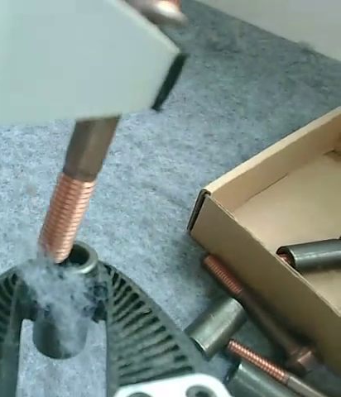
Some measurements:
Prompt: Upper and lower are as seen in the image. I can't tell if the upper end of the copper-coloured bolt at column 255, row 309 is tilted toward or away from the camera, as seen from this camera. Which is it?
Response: Away

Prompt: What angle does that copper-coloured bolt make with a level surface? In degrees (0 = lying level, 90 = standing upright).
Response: 2°

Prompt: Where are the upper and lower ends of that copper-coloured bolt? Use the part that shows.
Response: column 206, row 256 and column 312, row 369

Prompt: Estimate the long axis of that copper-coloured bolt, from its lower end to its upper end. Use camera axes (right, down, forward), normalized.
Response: [-0.61, -0.63, 0.48]

